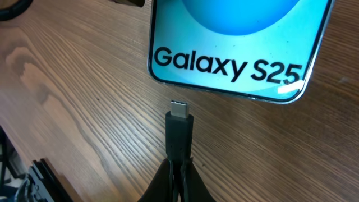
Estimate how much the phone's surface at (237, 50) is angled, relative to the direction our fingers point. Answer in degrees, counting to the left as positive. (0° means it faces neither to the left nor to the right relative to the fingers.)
12

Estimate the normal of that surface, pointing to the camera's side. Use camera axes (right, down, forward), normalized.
[-0.21, 0.24, -0.95]

